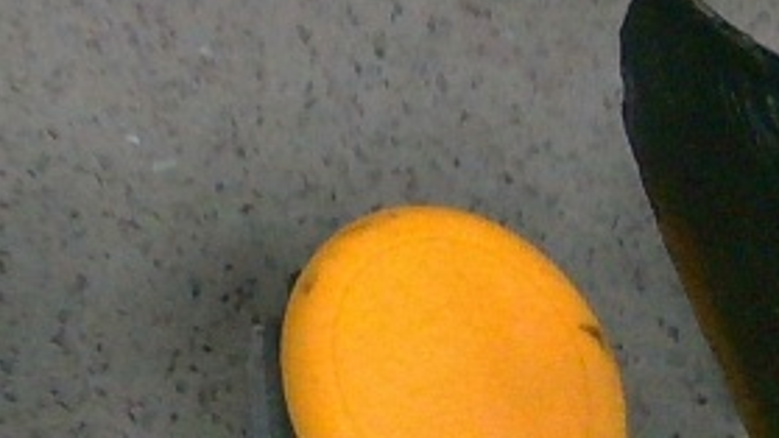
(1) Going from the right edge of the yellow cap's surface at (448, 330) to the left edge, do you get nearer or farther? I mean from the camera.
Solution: Nearer
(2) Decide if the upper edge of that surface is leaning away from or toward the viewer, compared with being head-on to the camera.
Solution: Away
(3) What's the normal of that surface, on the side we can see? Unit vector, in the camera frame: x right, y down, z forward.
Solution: x=0.20, y=-0.39, z=-0.90
